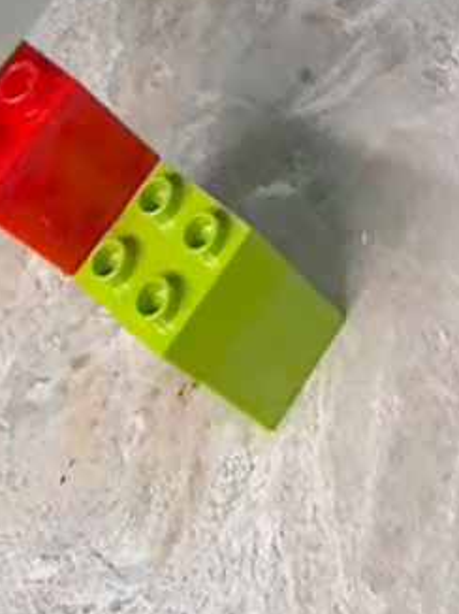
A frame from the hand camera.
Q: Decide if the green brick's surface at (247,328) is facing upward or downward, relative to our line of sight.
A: down
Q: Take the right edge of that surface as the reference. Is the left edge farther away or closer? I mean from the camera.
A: closer
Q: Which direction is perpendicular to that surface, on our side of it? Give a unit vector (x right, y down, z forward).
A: x=0.59, y=0.46, z=-0.66
